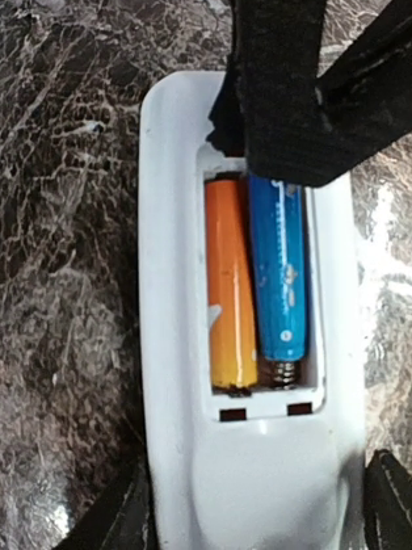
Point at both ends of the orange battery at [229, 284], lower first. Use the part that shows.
[235, 388] and [224, 180]
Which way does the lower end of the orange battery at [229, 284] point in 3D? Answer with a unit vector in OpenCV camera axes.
[0.05, 0.99, -0.11]
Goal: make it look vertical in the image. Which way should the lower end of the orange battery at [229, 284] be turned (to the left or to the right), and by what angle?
turn it 3° left
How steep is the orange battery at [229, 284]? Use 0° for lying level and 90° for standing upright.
1°
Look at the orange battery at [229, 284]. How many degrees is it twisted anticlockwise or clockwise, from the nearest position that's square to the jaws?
3° anticlockwise
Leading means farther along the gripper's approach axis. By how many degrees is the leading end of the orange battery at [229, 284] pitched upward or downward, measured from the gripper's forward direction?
55° up
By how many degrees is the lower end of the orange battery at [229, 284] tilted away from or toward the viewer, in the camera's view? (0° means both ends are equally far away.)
5° toward
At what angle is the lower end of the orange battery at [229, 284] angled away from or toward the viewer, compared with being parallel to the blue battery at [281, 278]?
7° toward
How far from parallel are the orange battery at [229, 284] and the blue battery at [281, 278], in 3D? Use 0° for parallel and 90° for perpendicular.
7°
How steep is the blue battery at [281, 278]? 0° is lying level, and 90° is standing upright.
7°
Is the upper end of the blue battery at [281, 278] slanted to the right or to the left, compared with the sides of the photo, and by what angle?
3° left
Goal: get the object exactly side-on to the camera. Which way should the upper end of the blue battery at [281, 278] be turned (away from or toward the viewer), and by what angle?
turn it 1° away from the viewer
